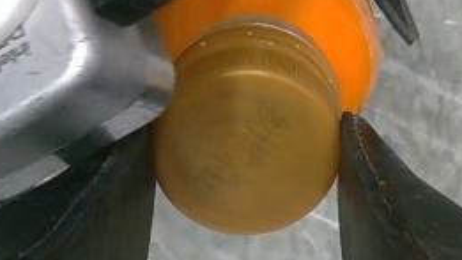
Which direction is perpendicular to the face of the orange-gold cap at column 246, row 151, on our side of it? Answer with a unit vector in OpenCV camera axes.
x=-0.04, y=0.44, z=-0.90

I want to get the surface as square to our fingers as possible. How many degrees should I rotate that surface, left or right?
Turn it left by 1°

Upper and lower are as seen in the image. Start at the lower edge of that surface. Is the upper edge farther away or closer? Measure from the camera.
Closer

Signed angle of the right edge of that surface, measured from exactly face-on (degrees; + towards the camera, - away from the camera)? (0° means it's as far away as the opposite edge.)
1

